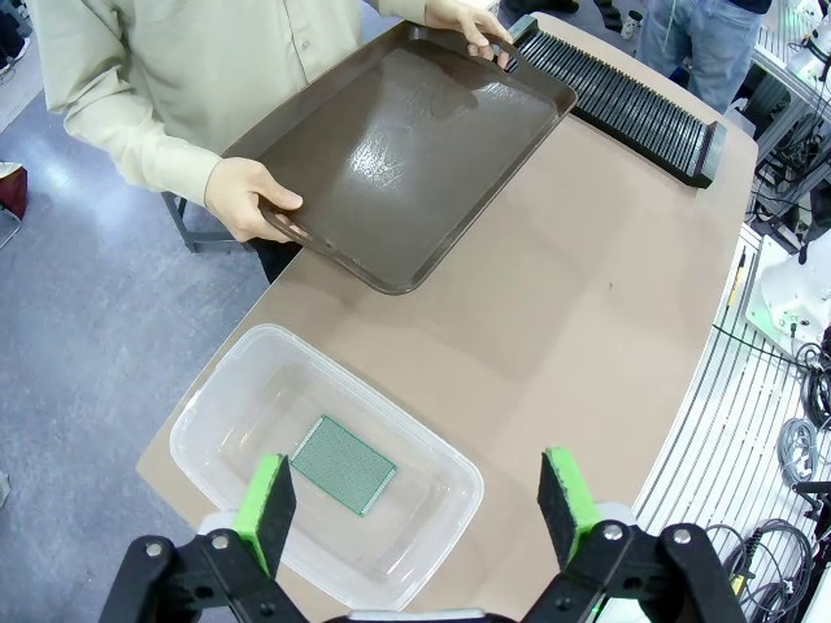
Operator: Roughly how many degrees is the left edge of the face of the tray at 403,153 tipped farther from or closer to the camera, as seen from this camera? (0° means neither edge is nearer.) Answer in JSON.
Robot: {"direction": "farther", "degrees": 2}
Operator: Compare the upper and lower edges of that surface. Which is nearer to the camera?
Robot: the lower edge
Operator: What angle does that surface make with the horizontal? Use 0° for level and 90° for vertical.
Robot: 3°
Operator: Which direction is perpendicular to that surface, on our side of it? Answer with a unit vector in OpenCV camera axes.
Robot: [-0.01, -0.36, -0.93]
